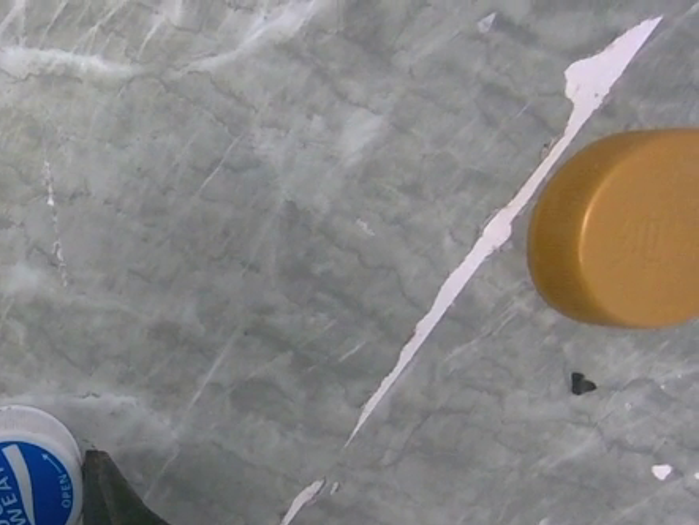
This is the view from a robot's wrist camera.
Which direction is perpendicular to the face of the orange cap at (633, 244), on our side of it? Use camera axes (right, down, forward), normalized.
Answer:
(0.38, 0.08, -0.92)
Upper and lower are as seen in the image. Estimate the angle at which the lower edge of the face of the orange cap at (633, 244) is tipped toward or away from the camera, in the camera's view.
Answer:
Away from the camera by 6 degrees
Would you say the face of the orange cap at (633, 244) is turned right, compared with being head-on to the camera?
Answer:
Yes
